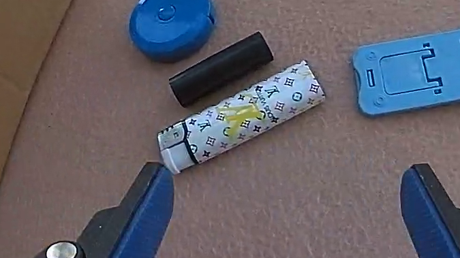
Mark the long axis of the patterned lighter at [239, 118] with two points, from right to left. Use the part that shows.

[317, 78] and [161, 157]

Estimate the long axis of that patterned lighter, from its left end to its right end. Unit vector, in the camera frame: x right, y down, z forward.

x=0.88, y=-0.45, z=-0.12

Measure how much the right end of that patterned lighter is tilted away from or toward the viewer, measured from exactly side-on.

Toward the viewer by 5°

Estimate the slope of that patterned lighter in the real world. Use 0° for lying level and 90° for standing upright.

0°

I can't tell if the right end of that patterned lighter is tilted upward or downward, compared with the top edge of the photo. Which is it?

Upward

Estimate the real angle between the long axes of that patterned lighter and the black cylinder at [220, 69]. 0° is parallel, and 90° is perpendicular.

2°

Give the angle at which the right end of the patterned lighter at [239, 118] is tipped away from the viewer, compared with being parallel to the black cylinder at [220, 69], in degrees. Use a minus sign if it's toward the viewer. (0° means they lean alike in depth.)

-1

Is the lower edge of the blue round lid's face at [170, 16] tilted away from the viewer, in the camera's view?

No

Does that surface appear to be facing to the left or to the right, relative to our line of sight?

To the left

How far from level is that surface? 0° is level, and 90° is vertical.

1°

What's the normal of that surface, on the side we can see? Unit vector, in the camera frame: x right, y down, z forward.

x=-0.26, y=-0.33, z=-0.91

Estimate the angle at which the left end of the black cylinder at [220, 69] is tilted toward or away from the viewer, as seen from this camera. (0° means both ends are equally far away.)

Away from the viewer by 3°

